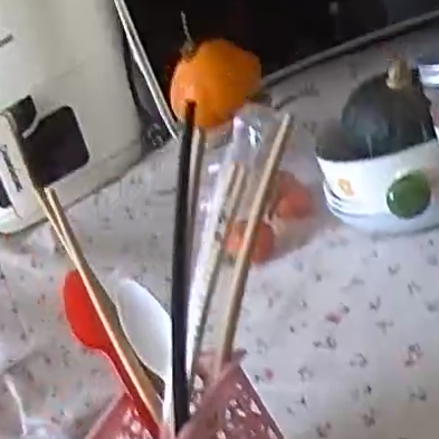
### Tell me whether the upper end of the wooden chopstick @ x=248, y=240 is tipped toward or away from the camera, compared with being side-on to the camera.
Toward the camera

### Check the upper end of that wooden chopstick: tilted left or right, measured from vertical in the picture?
Right

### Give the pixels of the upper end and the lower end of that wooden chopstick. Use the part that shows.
x=286, y=112 and x=220, y=370

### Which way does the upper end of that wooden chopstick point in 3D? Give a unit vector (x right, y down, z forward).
(0.21, -0.94, -0.27)

